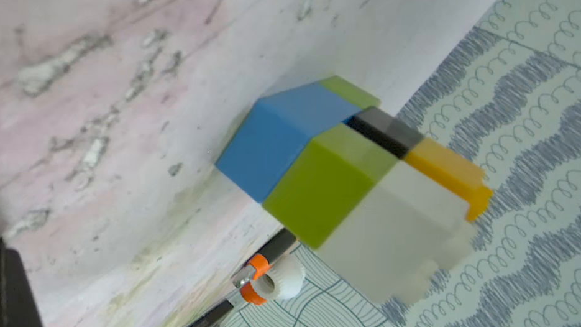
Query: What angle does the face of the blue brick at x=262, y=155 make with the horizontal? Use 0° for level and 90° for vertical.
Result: 86 degrees
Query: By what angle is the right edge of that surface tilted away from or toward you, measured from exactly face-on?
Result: Toward by 27 degrees
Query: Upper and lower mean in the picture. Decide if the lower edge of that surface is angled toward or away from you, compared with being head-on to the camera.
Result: Away
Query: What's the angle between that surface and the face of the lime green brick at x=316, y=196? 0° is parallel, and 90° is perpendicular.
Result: 2 degrees
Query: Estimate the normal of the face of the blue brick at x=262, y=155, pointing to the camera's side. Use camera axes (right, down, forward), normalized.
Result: [-0.40, 0.23, -0.89]
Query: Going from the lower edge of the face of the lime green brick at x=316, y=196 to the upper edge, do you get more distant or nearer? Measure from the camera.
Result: Nearer
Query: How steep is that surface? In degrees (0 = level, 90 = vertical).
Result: 88 degrees
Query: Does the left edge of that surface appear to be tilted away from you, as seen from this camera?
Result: Yes
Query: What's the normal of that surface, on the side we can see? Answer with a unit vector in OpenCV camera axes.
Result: [-0.37, 0.24, -0.90]
